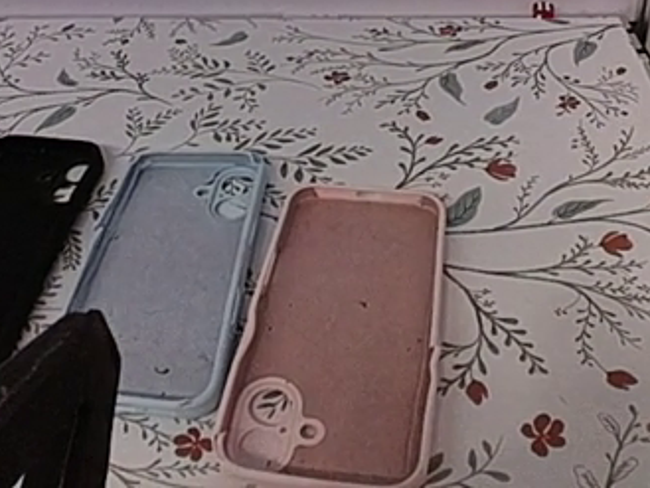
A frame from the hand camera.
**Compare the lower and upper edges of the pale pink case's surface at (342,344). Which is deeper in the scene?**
upper

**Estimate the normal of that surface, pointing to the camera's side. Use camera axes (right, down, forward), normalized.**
x=-0.06, y=-0.65, z=-0.75

